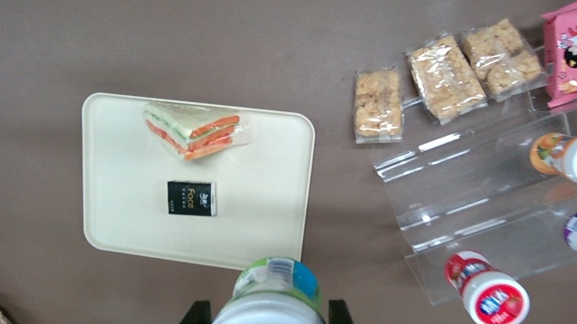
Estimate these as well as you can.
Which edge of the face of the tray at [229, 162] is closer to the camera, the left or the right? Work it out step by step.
Normal (right, down, forward): x=-0.11, y=0.10, z=-0.99
Result: right

